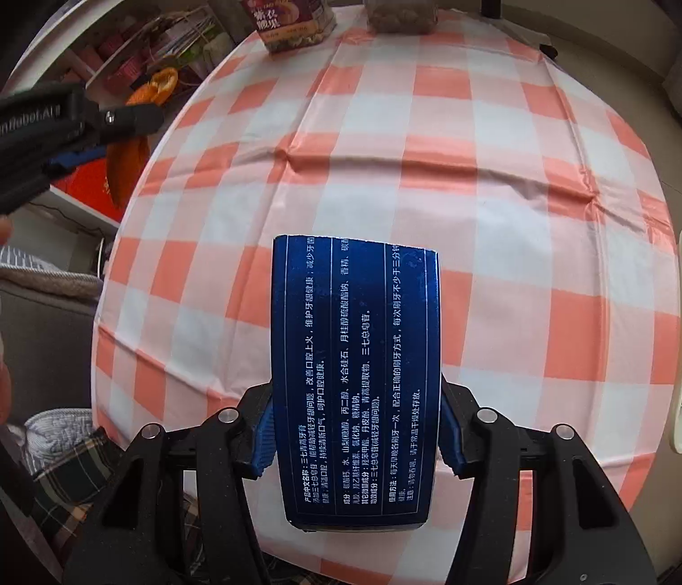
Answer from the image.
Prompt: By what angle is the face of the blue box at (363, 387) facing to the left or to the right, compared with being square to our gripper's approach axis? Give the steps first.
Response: Normal (right, down, forward): x=0.00, y=-0.16, z=-0.99
Fingers: x=0.06, y=-0.25, z=0.97
Result: Right by 4 deg

